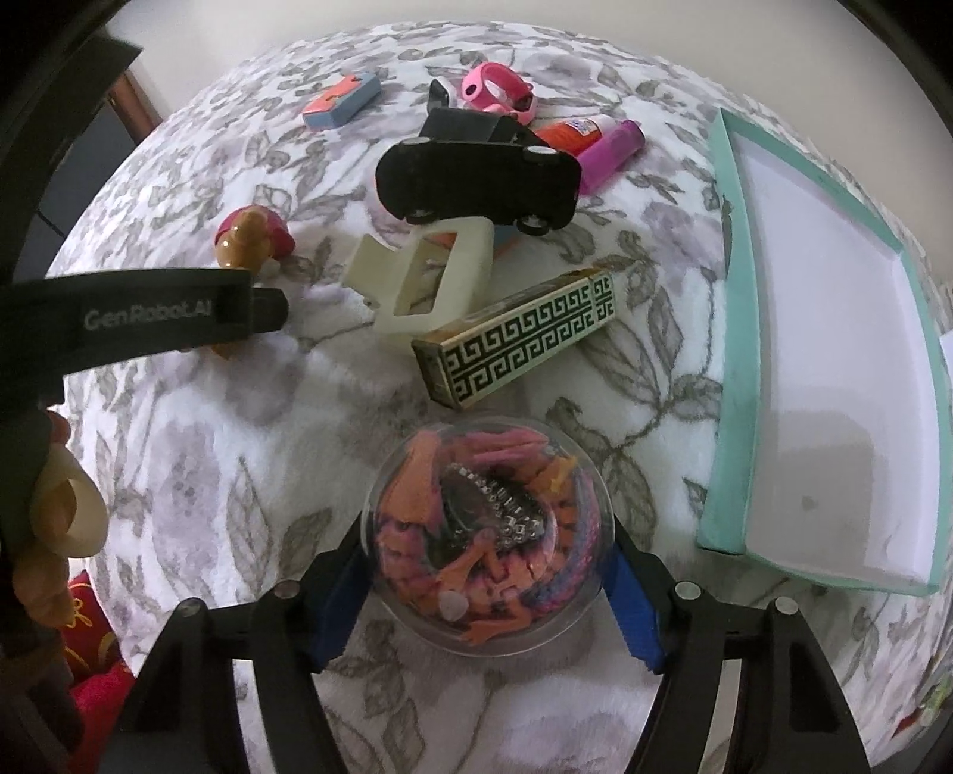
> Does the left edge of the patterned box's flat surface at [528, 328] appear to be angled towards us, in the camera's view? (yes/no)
yes
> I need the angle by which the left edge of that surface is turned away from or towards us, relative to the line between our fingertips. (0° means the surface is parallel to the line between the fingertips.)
towards us by 36 degrees
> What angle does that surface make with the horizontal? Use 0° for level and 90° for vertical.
48 degrees
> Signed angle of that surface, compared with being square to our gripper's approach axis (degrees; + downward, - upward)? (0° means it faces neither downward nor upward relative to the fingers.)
1
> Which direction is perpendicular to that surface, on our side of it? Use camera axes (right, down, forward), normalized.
x=0.58, y=0.16, z=-0.80
